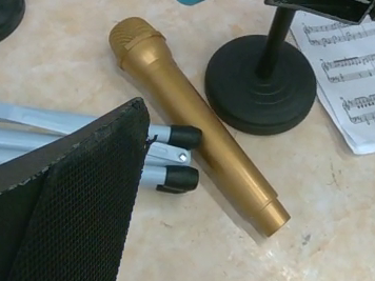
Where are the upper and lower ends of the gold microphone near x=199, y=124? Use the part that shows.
x=120, y=21 and x=279, y=228
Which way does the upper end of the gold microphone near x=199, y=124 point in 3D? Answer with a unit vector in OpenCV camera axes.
(-0.59, -0.78, 0.21)
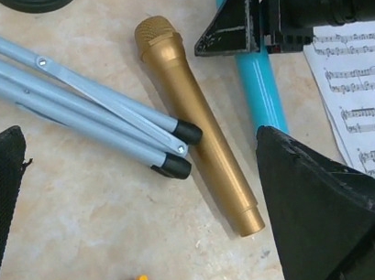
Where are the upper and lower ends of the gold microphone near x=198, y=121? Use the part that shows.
x=147, y=18 and x=253, y=233
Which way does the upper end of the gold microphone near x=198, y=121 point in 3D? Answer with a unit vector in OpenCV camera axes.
(-0.43, -0.90, 0.10)
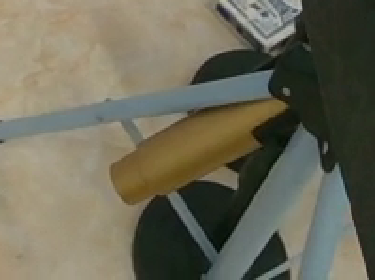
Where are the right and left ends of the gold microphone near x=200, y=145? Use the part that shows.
x=286, y=103 and x=113, y=187
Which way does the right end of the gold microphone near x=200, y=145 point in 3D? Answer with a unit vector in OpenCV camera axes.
(0.82, -0.40, -0.42)
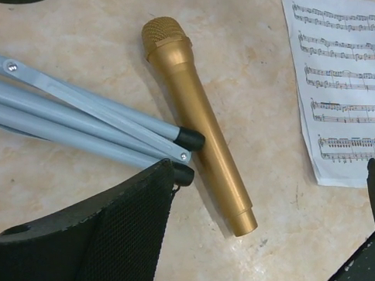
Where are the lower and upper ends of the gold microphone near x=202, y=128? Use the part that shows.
x=248, y=232 and x=156, y=18
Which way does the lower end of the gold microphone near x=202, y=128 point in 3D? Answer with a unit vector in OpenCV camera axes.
(0.39, 0.92, -0.09)
